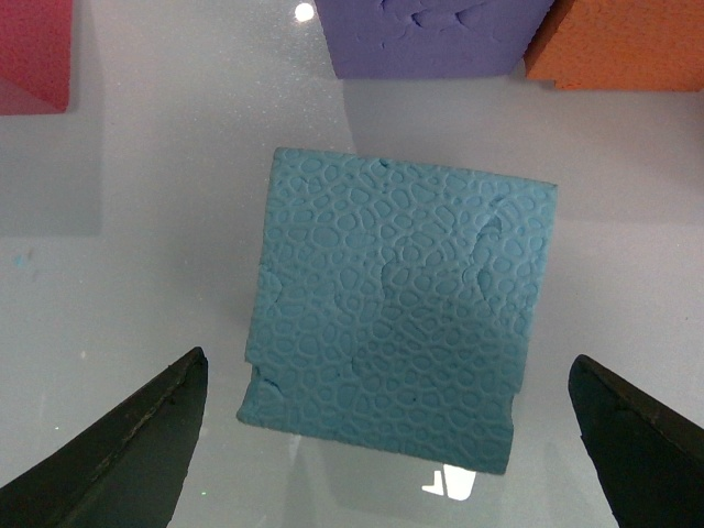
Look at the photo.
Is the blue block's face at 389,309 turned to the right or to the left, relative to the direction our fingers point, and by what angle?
left by 6°
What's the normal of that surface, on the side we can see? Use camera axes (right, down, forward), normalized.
x=-0.08, y=-0.06, z=-0.99
